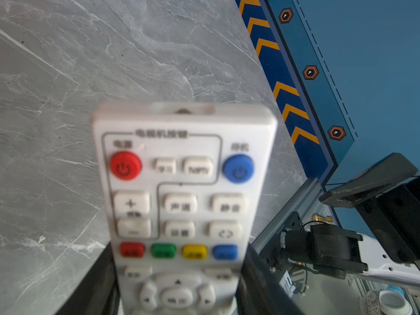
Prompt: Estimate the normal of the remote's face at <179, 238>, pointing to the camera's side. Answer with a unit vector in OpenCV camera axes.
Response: (0.14, 0.53, -0.84)

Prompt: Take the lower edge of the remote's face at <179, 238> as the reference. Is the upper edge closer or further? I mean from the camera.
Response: closer

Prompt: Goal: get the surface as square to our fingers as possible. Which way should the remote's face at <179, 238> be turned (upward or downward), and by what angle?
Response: turn it down by 2°

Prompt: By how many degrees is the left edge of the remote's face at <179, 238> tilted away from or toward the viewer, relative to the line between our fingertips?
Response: away by 1°

